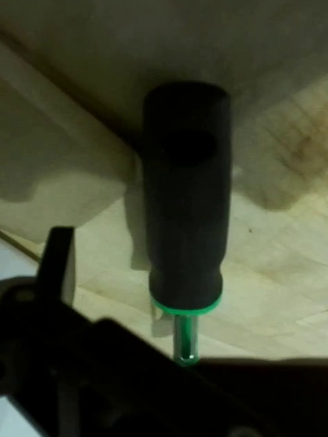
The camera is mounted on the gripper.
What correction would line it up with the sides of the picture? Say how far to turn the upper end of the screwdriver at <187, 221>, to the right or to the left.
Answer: Turn it to the right by 1 degree.
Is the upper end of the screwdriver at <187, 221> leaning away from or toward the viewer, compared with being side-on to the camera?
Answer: Toward the viewer.
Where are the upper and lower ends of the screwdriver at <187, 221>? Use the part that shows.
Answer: <184, 81> and <189, 365>
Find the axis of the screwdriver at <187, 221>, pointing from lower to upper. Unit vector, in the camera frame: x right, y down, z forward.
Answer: [-0.04, -0.61, -0.79]
